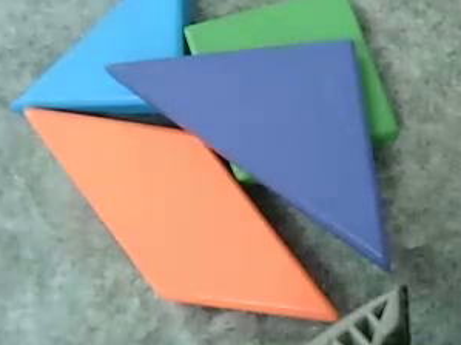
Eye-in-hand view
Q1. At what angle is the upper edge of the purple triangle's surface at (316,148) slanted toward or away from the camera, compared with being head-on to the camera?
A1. away from the camera by 18 deg

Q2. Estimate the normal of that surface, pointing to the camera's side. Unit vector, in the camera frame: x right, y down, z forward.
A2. (-0.24, -0.27, -0.93)

